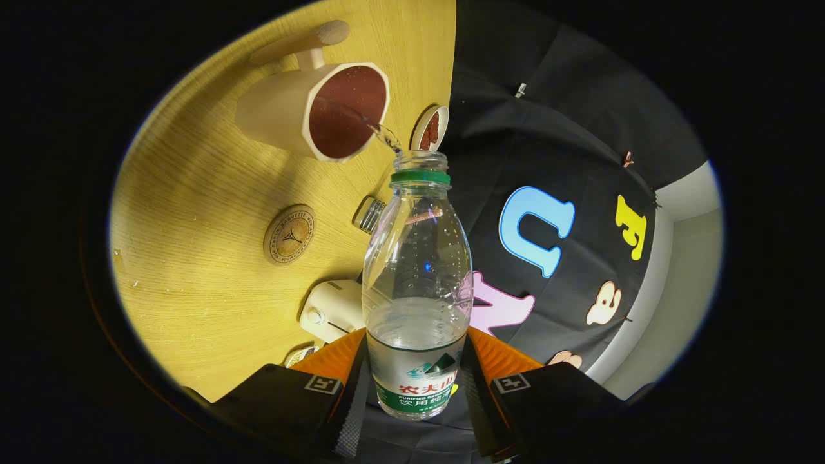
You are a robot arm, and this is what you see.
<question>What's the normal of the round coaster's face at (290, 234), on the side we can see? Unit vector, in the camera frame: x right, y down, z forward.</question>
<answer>(0.92, 0.32, -0.24)</answer>
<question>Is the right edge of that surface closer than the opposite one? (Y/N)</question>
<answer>N</answer>
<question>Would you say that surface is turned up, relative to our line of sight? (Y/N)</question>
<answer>N</answer>
